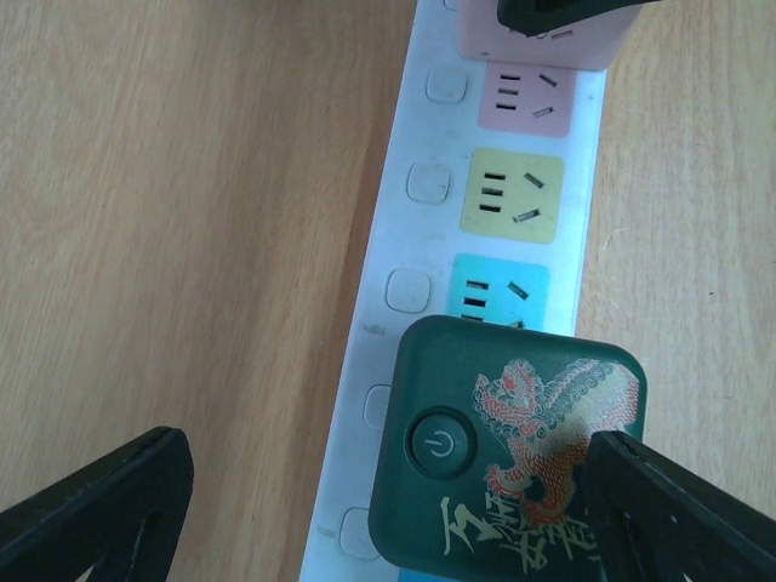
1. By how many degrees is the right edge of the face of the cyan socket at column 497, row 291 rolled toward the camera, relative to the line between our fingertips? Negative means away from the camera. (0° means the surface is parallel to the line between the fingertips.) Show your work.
Normal (right, down, forward): (-0.10, -0.18, -0.98)
Line between the fingertips: (1.00, 0.01, -0.01)
Result: 5
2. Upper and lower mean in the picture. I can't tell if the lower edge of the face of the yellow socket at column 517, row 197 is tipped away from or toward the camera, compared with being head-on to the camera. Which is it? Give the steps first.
Normal (right, down, forward): (-0.09, -0.18, -0.98)
Result: Toward.
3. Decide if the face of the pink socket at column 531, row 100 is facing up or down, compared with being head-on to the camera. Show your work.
Normal (right, down, forward): (-0.09, -0.18, -0.98)
Result: Up.
